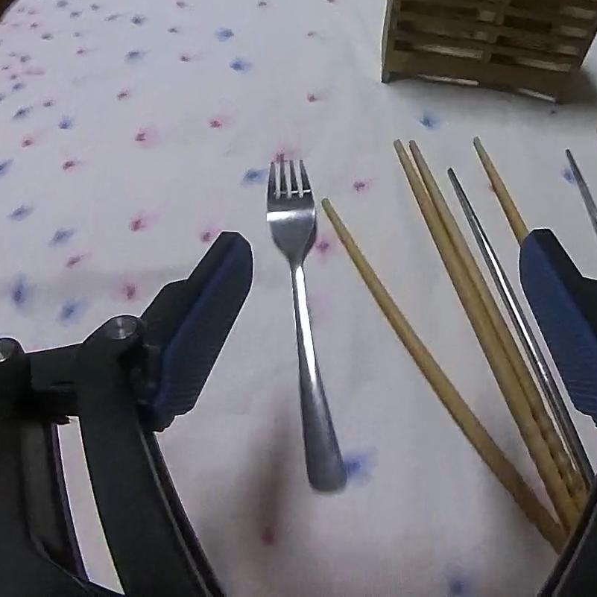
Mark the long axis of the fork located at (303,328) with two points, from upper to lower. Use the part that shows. (286,161) and (329,491)
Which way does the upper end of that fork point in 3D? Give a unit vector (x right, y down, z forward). x=-0.09, y=-0.92, z=0.38
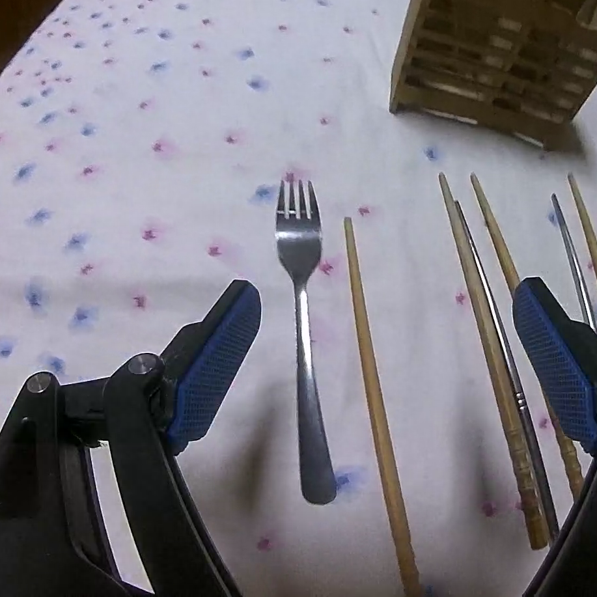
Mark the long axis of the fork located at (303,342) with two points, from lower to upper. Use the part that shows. (320,505) and (298,175)
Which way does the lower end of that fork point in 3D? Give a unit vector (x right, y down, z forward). x=0.03, y=0.93, z=-0.36
